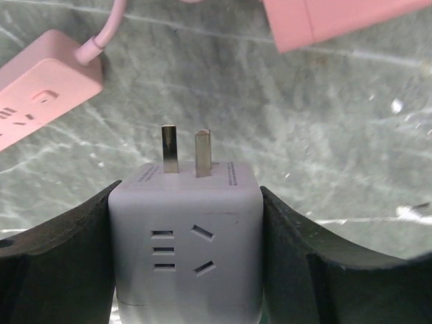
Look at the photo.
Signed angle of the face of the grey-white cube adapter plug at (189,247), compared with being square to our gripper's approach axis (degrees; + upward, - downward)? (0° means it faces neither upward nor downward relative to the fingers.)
41

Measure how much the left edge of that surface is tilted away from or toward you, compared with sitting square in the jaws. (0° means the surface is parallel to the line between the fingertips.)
4 degrees away

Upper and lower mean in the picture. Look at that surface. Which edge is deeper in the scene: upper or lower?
lower

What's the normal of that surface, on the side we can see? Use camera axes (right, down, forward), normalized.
(-0.03, 0.19, -0.98)

